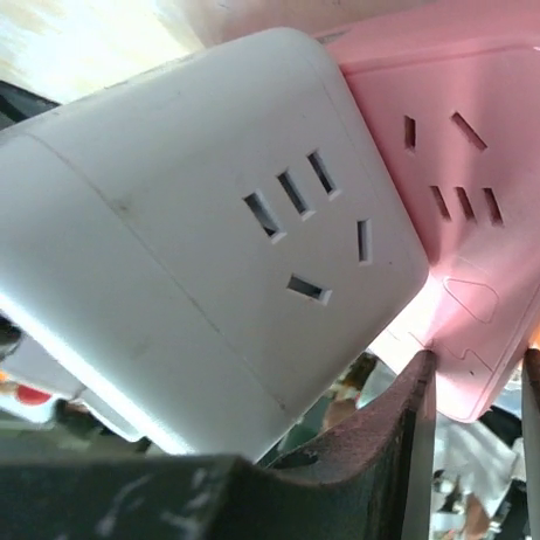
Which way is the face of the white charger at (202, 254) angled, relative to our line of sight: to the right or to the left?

to the right

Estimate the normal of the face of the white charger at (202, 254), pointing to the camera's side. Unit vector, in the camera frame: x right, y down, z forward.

(0.45, 0.13, -0.89)

